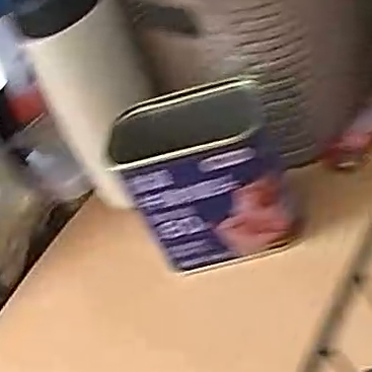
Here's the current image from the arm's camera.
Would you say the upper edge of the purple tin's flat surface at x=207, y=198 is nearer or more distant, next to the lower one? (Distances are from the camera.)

nearer

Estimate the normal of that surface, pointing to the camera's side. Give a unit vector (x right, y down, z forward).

x=-0.07, y=0.69, z=-0.72

